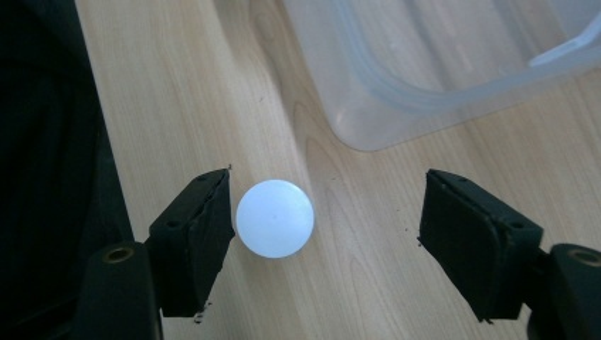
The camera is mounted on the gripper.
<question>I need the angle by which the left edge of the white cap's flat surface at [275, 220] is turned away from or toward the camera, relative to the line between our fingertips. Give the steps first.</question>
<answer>Normal (right, down, forward): [0.01, -0.22, -0.97]
Line between the fingertips: [1.00, 0.01, 0.01]
Result: 0°.</answer>
